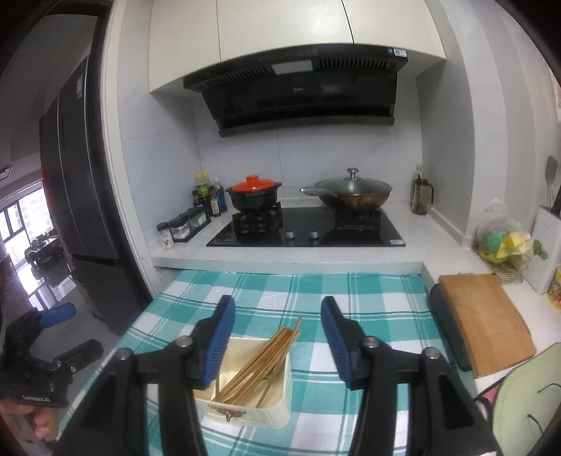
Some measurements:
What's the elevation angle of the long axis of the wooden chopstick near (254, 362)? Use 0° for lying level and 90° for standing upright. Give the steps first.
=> Ends: upper (286, 327); lower (220, 396)
Axis, lower to upper (right, down, forward): (0.63, -0.77, 0.13)
Up: (-0.11, -0.91, -0.39)
Result: 35 deg.
